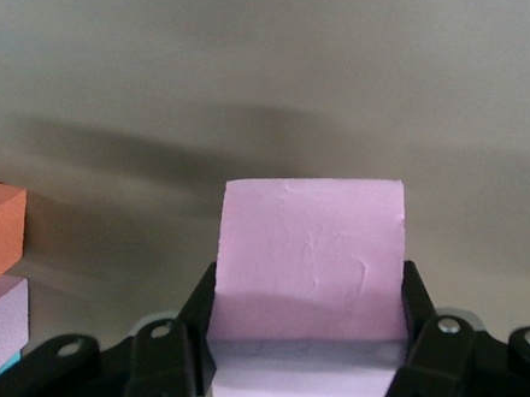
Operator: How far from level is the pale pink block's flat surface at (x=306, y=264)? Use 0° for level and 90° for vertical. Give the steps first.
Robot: Normal (right, down, forward): [-0.14, -0.34, -0.93]
Up: [-0.27, 0.50, -0.82]
Result: 51 degrees
